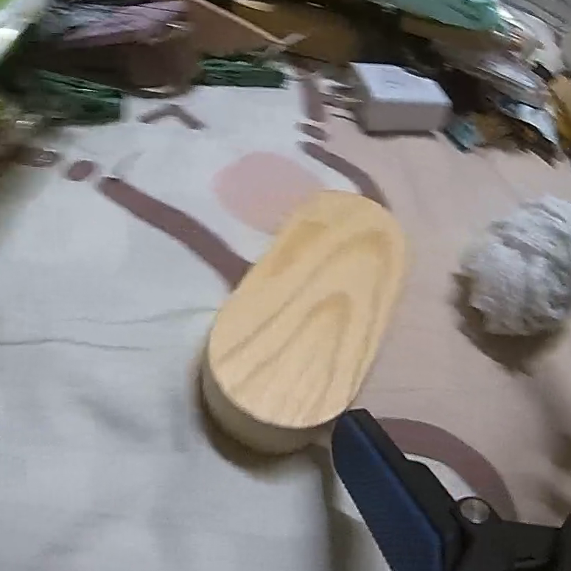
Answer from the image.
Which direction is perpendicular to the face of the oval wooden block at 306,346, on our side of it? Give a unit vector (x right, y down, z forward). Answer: [0.29, -0.55, -0.78]
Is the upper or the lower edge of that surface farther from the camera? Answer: The upper edge
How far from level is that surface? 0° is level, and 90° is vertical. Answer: 1°
